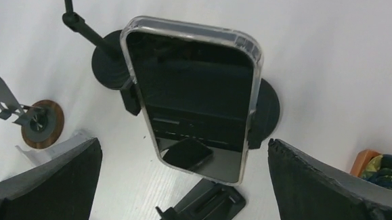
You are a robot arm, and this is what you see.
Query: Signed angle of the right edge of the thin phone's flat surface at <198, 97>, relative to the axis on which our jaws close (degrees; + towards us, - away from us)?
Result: 18
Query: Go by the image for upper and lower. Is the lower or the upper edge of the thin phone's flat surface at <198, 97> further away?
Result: the lower edge
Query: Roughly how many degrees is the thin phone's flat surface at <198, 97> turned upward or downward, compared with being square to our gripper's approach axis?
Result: downward by 2°
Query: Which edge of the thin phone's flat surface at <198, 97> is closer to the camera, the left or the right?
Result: the right edge
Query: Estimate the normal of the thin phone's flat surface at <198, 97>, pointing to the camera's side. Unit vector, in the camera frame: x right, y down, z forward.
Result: (-0.30, 0.75, -0.59)
